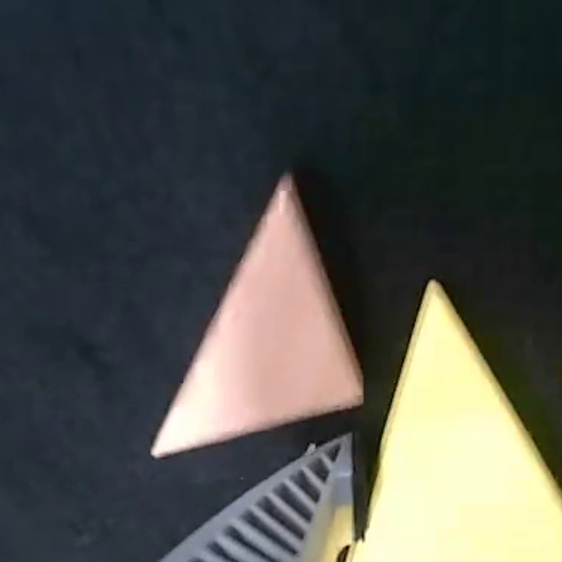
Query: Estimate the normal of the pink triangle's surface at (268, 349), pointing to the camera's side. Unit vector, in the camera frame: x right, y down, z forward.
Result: [-0.18, 0.32, -0.93]
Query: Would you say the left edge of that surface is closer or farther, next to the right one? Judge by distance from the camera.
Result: Farther
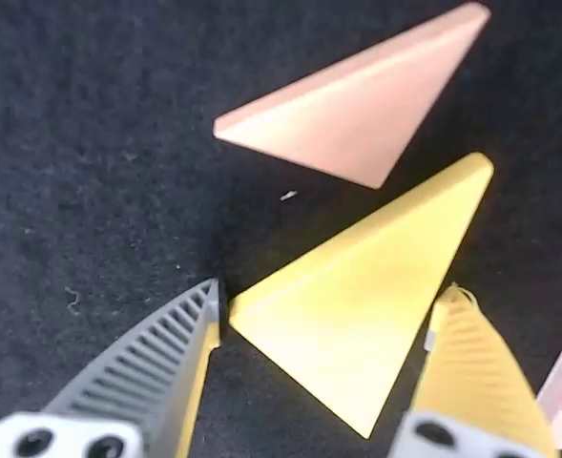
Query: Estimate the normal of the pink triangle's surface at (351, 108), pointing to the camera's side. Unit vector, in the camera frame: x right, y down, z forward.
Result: [0.10, 0.61, -0.78]
